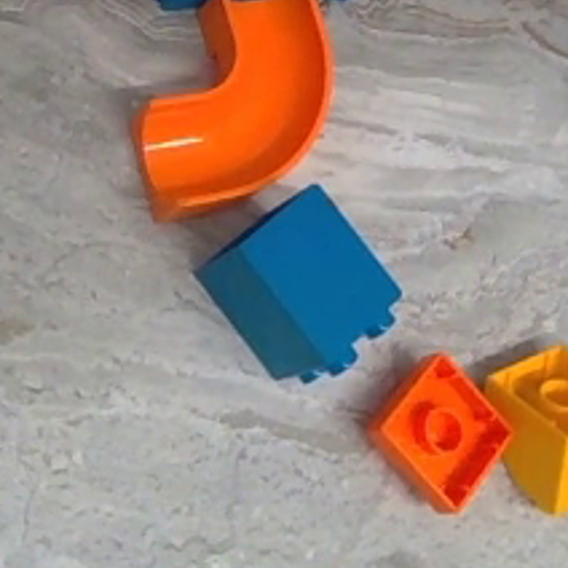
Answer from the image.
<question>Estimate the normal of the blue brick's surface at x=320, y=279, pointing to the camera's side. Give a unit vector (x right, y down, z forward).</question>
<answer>[0.38, -0.18, -0.91]</answer>
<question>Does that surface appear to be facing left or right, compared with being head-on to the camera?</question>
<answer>right</answer>
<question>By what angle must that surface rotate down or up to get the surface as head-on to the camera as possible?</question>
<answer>turn it 12° down</answer>
